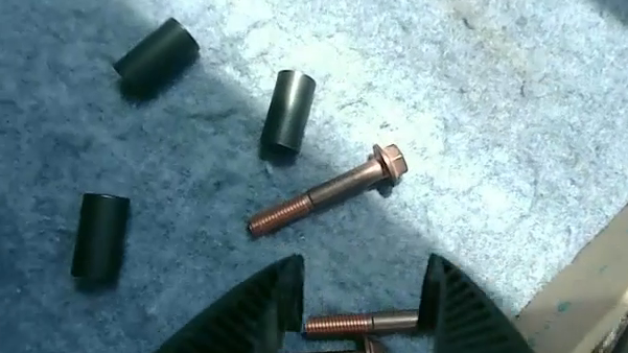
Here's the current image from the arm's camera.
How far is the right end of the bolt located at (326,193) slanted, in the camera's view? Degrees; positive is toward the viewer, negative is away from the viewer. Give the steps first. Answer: Ends: right (402,155); left (249,231)
Axis, left to right (right, down, forward): (0.90, -0.44, 0.02)
Result: -2
